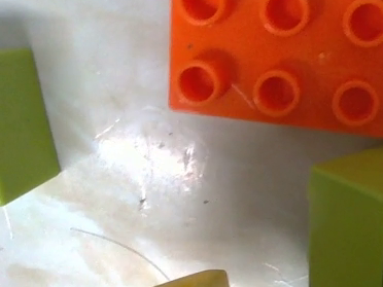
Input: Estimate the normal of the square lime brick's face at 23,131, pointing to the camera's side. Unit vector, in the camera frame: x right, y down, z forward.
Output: [0.92, -0.02, -0.39]
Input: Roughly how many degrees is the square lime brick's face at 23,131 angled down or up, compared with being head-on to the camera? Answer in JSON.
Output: {"direction": "up", "degrees": 3}
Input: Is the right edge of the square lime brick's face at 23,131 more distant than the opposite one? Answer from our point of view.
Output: Yes
